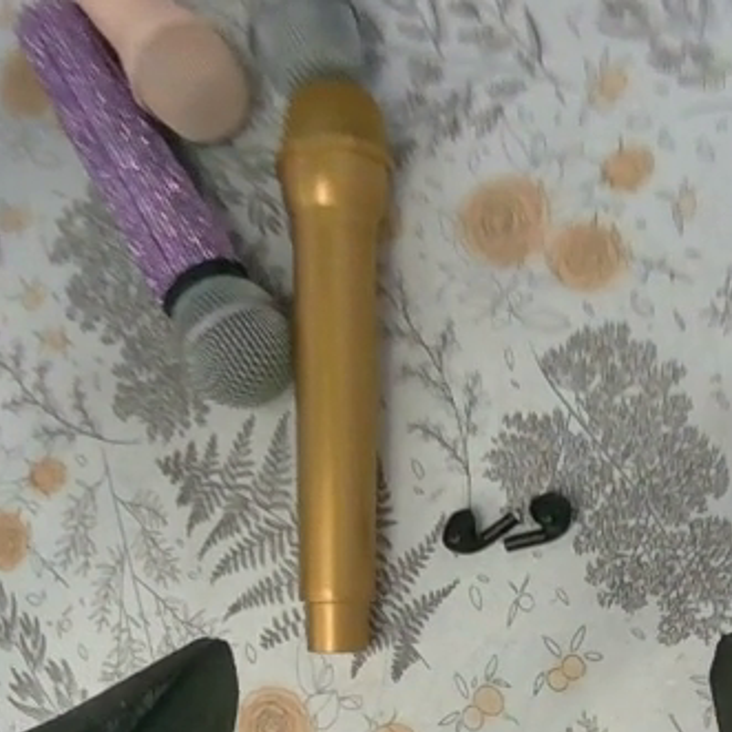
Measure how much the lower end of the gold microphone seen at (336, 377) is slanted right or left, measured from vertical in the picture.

0°

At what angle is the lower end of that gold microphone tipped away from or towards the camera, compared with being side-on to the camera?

Towards the camera by 13°

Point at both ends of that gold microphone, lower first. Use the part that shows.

(337, 653) and (336, 75)

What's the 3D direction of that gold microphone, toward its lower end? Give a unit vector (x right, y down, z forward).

[-0.01, 0.97, -0.22]

